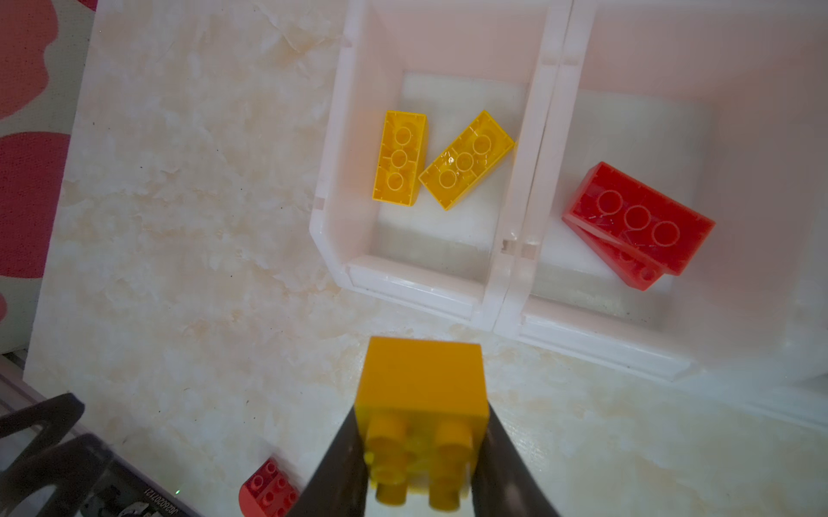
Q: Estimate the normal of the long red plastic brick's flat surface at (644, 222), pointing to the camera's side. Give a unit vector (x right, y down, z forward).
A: (-0.25, 0.05, -0.97)
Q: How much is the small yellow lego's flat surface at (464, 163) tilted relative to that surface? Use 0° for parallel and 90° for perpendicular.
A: 1°
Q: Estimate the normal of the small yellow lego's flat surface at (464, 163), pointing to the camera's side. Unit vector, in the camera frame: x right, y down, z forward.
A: (-0.26, 0.04, -0.97)
